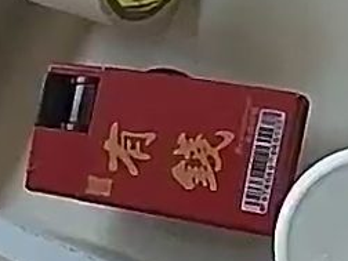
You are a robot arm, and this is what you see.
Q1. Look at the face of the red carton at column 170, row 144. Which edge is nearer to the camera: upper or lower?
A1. the lower edge

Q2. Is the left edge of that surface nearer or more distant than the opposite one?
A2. more distant

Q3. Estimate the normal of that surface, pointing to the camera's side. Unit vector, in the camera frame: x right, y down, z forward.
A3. [-0.36, -0.16, -0.92]

